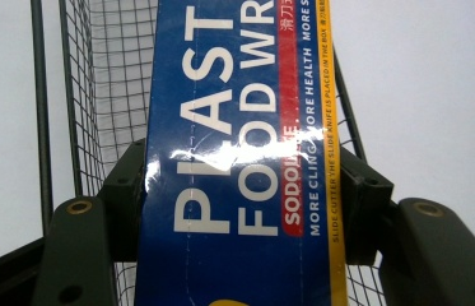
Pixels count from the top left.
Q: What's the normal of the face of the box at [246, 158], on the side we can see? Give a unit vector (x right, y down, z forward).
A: x=0.08, y=-0.23, z=-0.97
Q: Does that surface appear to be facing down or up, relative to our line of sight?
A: up
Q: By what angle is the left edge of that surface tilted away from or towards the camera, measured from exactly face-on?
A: 7 degrees towards
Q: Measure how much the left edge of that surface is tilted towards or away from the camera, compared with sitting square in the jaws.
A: 2 degrees away
